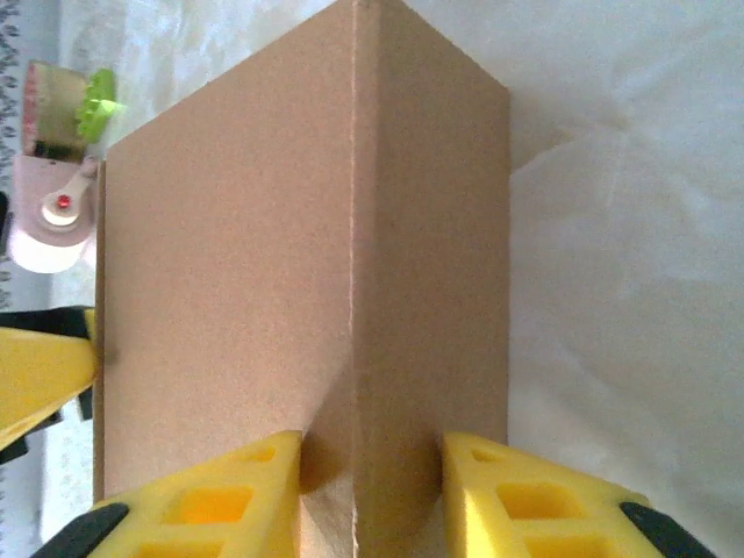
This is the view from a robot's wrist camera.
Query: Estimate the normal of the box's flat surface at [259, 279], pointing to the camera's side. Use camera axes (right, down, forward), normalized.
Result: x=-0.69, y=-0.03, z=-0.72
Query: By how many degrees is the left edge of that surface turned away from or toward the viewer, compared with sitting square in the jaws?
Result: away from the viewer by 44°
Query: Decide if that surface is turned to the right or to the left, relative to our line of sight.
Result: to the left
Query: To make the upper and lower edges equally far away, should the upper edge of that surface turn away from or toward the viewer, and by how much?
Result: turn it toward the viewer by 3°
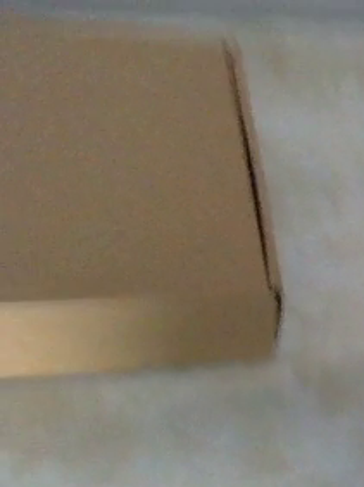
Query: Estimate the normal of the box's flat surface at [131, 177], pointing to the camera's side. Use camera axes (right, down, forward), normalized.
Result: x=-0.04, y=-0.60, z=-0.80
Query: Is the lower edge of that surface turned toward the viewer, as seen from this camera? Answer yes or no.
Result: yes
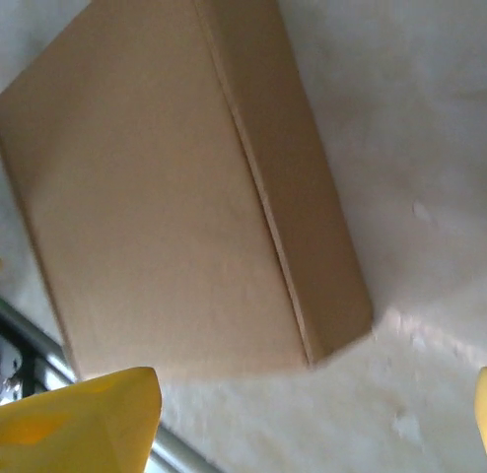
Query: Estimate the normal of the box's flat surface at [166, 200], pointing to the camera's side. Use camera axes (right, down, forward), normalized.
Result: x=-0.61, y=0.16, z=-0.78
